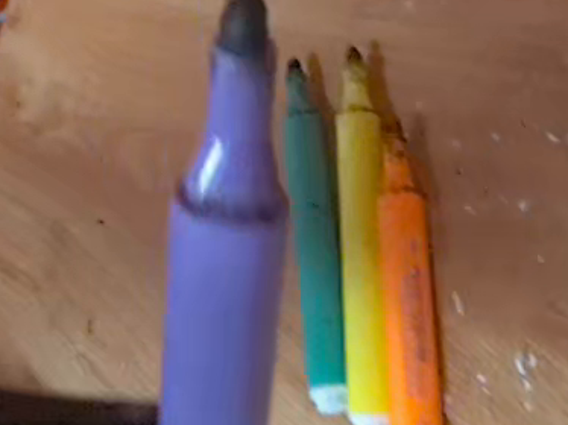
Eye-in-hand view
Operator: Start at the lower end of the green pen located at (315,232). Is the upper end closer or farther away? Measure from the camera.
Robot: Farther away
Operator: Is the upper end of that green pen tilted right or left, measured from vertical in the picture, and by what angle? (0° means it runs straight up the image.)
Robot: 5 deg left
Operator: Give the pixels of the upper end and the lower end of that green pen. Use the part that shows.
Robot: (298,59) and (333,415)
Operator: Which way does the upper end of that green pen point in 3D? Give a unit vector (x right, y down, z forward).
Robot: x=-0.08, y=-0.91, z=0.42
